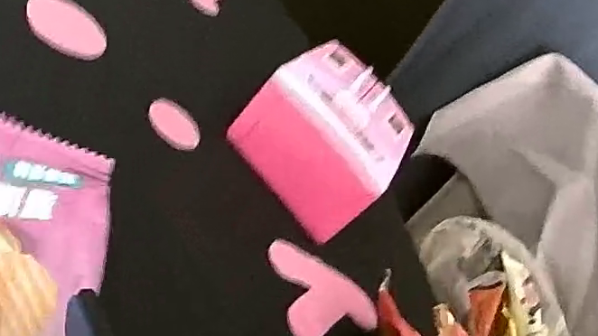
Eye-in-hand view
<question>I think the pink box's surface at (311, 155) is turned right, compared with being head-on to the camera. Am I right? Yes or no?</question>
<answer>no</answer>
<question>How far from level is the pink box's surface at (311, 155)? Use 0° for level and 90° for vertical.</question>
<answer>88°</answer>
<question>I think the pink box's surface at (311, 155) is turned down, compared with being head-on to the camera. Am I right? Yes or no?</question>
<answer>yes</answer>
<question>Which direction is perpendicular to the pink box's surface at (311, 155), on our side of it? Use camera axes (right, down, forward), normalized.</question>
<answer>x=-0.34, y=0.32, z=-0.88</answer>
